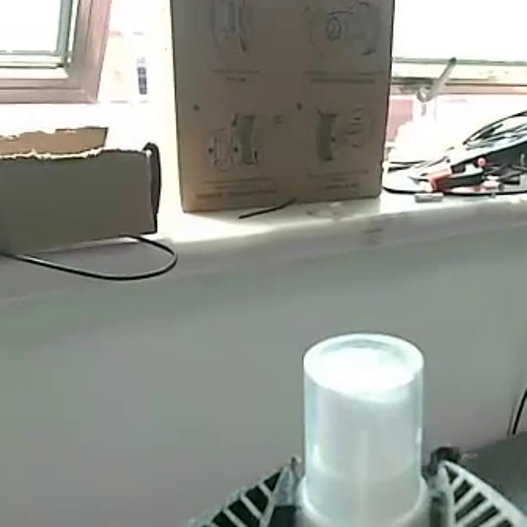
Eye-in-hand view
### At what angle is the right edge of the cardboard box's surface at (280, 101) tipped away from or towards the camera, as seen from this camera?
away by 26 degrees

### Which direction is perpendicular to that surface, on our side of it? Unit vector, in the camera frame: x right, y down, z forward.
(0.41, 0.27, -0.87)

